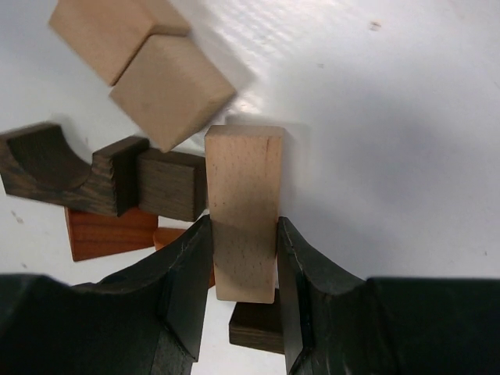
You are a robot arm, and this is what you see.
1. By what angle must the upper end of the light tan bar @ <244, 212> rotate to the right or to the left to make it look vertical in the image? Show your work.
Ends: upper <243, 124>; lower <245, 304>
Result: turn it 1 degree right
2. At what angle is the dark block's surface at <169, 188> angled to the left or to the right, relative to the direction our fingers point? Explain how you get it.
Normal (right, down, forward): (-0.21, 0.39, -0.90)
Fingers: (0.02, -0.77, 0.64)
Result: 12 degrees left
